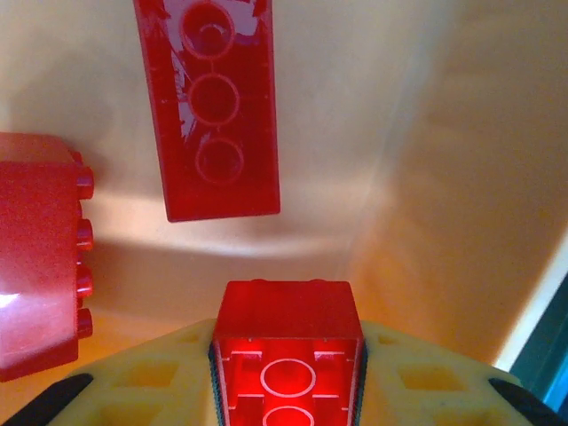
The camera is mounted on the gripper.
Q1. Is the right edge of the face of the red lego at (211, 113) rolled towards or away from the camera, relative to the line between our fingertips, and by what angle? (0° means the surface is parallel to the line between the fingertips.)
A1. away by 11 degrees

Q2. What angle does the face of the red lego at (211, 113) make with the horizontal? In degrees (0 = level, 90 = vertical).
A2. 2 degrees

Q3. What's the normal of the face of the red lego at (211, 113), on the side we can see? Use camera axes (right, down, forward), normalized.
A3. x=0.16, y=0.35, z=-0.92

